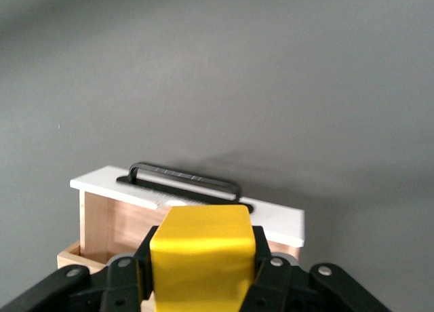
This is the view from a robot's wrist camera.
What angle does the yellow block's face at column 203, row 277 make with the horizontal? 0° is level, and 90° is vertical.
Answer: 16°.
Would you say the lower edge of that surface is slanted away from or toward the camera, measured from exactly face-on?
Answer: Away.
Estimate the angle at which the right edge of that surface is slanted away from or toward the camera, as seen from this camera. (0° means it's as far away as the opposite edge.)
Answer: 3° toward.
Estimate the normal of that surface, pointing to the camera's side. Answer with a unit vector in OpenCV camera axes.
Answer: [0.00, 0.21, -0.98]
